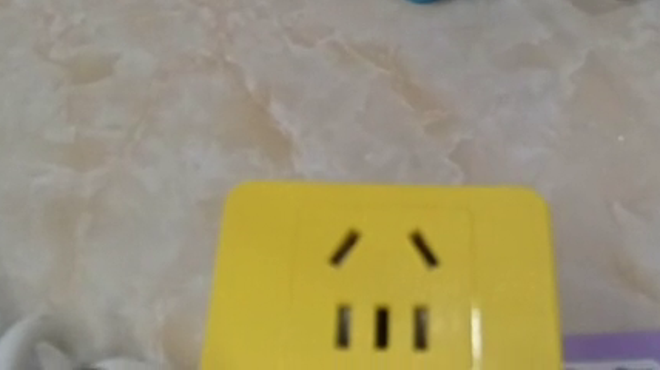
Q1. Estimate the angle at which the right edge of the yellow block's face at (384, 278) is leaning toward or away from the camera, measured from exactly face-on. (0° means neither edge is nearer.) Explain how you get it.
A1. Normal (right, down, forward): x=-0.05, y=-0.50, z=-0.86
Result: 0 degrees

